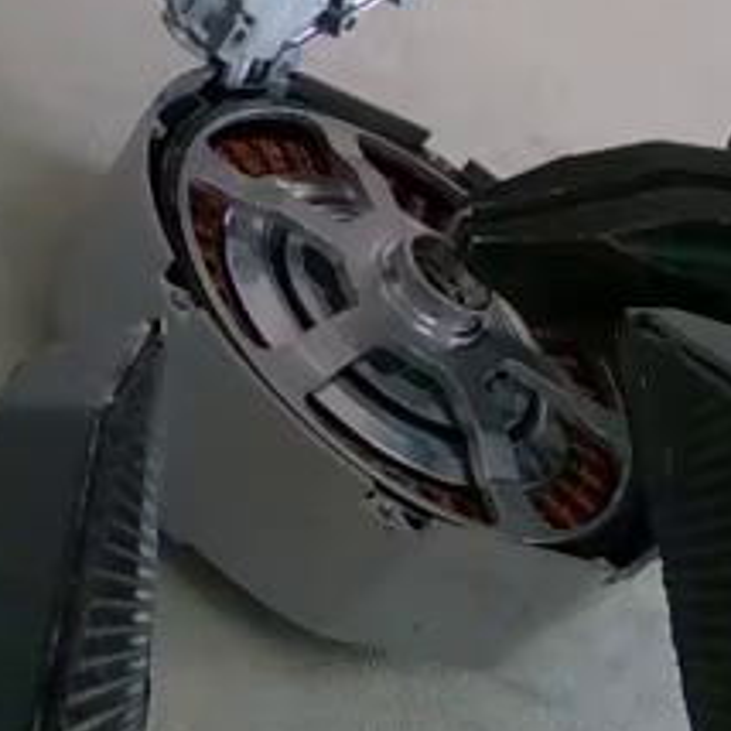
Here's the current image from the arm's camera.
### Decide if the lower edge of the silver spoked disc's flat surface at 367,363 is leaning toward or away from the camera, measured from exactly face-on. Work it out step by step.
Normal (right, down, forward): [0.49, -0.64, -0.59]
Result: Toward

